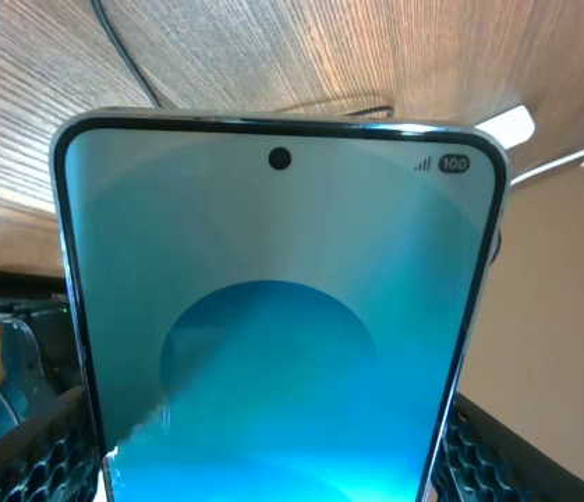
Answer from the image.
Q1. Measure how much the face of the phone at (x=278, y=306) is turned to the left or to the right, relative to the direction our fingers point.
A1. left by 1 deg

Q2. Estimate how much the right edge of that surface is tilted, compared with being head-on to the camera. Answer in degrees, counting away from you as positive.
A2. 0

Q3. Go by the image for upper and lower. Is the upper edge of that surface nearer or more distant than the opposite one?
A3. nearer

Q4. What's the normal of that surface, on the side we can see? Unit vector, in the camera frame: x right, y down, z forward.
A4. x=0.02, y=0.38, z=-0.93

